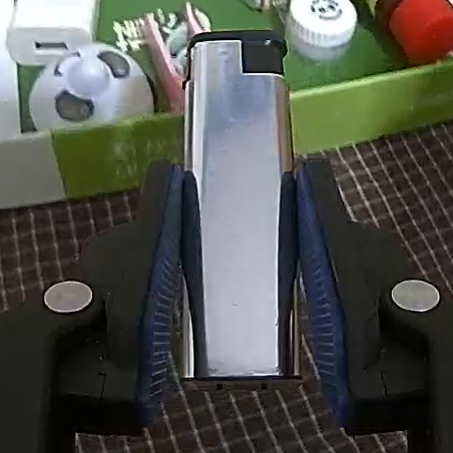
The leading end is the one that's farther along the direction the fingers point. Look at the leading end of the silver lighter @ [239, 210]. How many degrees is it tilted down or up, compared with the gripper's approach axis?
39 degrees up.

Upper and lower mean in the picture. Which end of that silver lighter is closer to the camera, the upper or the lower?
The lower end.

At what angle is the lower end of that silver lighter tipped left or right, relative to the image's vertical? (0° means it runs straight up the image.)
2 degrees right.

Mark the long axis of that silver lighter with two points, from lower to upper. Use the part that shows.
[244, 386] and [234, 32]

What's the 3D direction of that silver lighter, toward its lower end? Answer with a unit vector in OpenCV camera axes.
[0.02, 0.96, -0.28]

